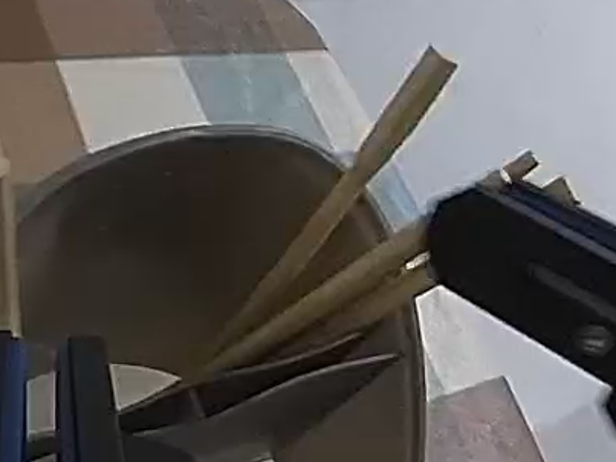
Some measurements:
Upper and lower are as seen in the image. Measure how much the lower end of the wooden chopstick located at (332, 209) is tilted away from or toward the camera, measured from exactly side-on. Away by 22°.
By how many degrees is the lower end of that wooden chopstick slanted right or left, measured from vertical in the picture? Left by 38°.
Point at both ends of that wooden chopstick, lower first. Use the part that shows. (213, 358) and (444, 56)
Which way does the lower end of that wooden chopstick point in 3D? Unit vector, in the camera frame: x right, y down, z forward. x=-0.57, y=0.72, z=0.40
